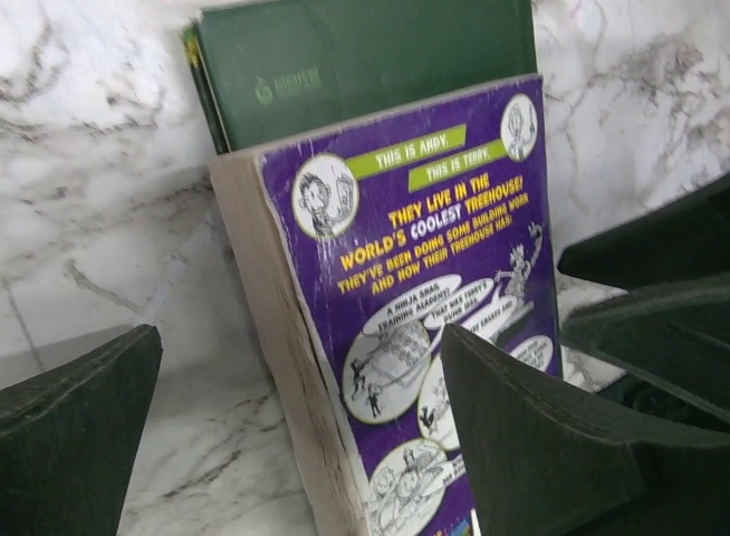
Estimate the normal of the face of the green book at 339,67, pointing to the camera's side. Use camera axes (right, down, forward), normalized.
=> (0.61, 0.16, -0.78)
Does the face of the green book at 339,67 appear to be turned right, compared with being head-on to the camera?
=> Yes
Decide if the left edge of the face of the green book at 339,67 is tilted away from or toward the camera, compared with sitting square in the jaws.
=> Toward the camera
